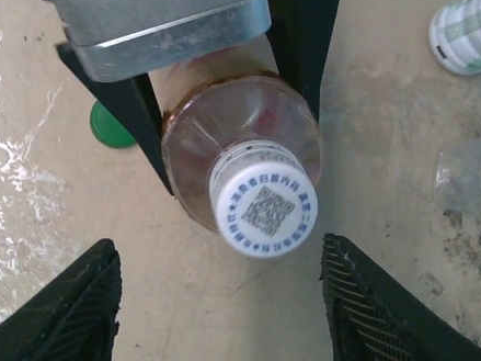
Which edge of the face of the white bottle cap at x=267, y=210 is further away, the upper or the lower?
Lower.
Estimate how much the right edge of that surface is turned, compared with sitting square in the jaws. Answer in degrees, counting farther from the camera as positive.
8
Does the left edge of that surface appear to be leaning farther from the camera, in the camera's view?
No.
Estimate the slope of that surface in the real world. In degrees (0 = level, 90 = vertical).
26°.
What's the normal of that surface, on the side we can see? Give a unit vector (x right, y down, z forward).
(0.17, 0.40, -0.90)
